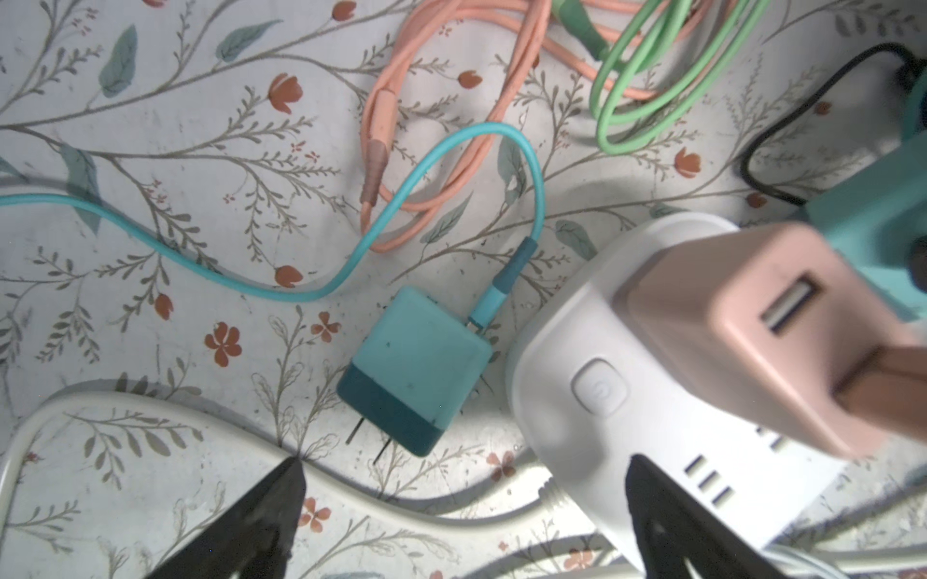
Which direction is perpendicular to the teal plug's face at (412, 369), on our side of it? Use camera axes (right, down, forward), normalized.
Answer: (-0.01, -0.05, -1.00)
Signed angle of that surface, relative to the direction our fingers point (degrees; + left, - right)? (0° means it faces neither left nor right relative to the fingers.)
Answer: 1
